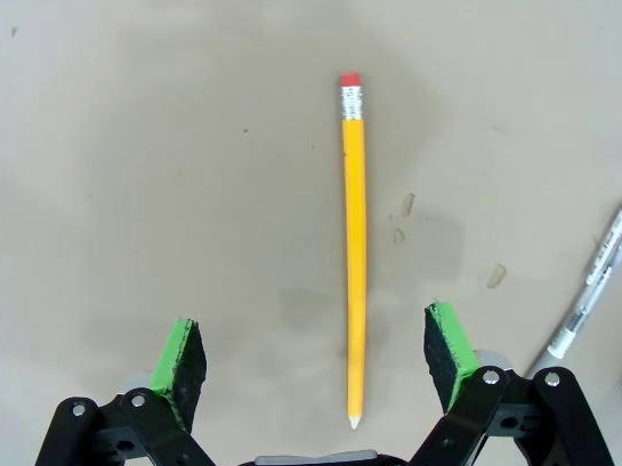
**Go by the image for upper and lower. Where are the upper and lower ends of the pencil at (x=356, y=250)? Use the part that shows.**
(x=350, y=72) and (x=354, y=427)

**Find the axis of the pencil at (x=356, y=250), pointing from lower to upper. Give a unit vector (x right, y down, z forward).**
x=-0.06, y=-0.92, z=-0.39

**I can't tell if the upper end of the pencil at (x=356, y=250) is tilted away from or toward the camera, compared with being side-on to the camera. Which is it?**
Toward the camera.

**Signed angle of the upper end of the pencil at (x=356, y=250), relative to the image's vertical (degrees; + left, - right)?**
1

